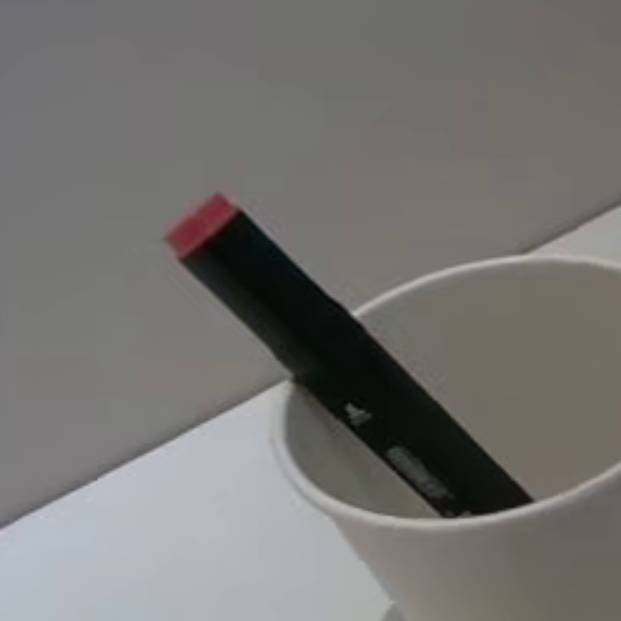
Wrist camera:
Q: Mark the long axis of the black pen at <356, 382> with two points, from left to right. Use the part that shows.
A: <187, 214> and <504, 528>
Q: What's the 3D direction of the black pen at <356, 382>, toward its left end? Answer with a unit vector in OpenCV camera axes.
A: x=-0.67, y=-0.72, z=-0.16
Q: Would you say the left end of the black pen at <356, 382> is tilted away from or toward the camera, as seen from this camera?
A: Toward the camera.
